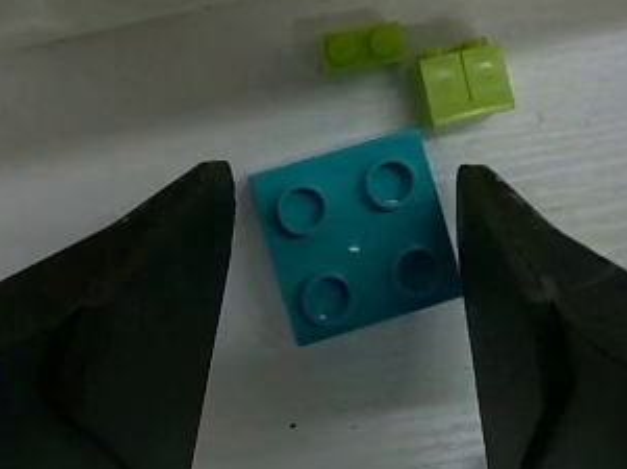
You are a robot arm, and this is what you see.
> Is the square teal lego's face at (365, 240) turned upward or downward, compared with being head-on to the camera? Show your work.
Normal (right, down, forward): x=-0.03, y=0.14, z=-0.99
Result: Downward
